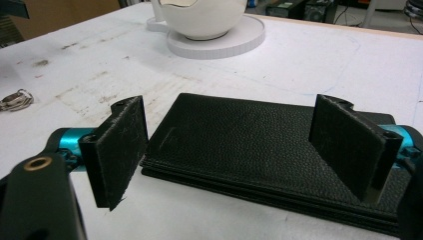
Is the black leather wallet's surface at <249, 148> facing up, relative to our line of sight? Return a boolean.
true
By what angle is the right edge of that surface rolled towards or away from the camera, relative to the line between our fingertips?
towards by 7 deg
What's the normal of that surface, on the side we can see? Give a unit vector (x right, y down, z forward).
(-0.12, -0.71, -0.69)
